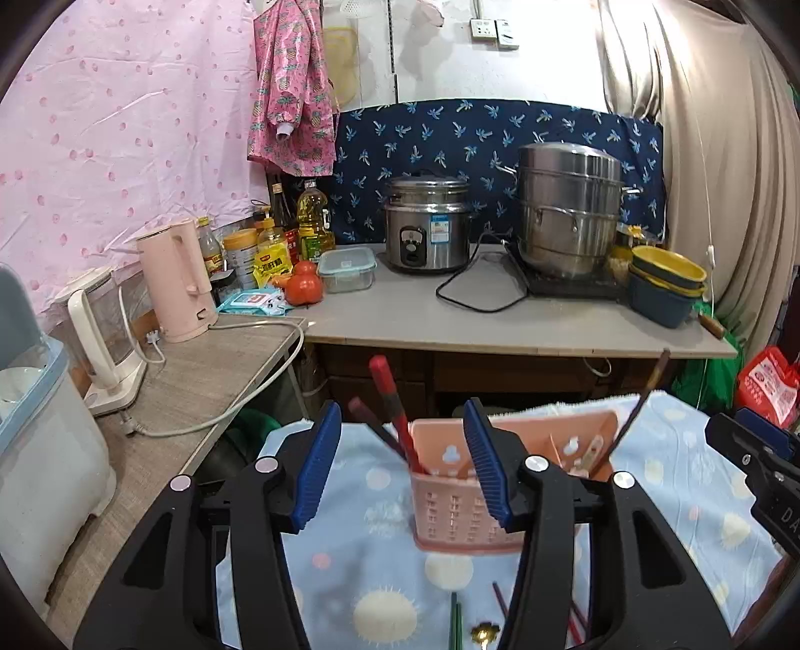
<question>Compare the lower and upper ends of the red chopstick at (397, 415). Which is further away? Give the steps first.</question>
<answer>Ends: upper (375, 355); lower (419, 475)
Axis, lower to upper (right, down, forward): [-0.22, -0.83, -0.51]
Result: The lower end.</answer>
